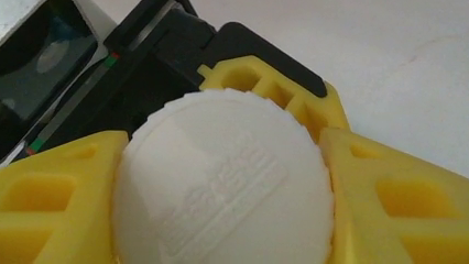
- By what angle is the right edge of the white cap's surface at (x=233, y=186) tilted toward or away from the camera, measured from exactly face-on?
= away by 2°
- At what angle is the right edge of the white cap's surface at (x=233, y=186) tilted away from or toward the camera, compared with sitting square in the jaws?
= 0°
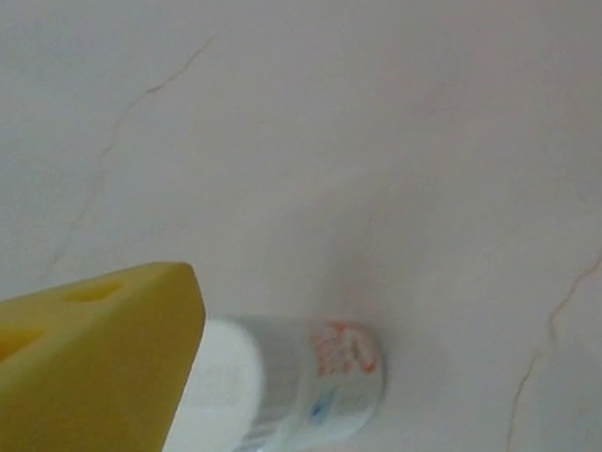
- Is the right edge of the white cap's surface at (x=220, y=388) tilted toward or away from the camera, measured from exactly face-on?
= toward
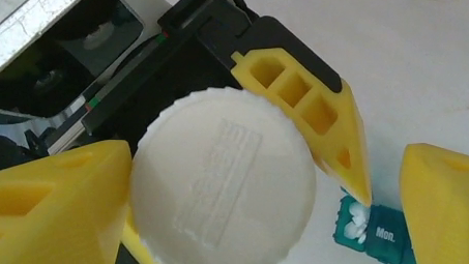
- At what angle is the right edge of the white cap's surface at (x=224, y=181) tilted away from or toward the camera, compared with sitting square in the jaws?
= toward by 3°
